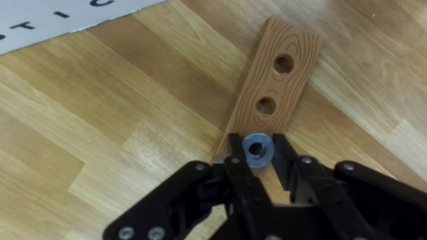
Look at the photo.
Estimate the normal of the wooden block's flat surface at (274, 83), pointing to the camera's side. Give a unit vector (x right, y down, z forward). x=0.05, y=0.19, z=-0.98
